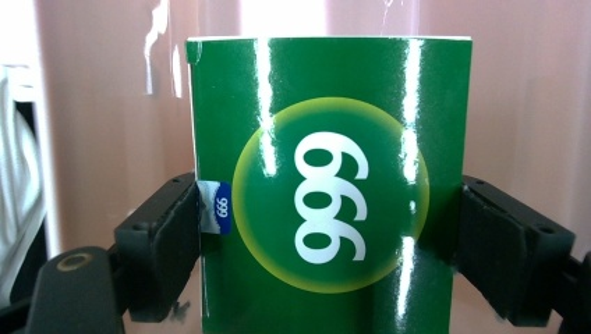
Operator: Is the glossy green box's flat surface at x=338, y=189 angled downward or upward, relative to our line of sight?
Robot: downward
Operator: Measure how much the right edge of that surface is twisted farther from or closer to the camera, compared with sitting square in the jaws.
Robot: 2 degrees closer to the camera
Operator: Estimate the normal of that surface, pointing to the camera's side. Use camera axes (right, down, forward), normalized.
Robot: [-0.03, 0.15, -0.99]
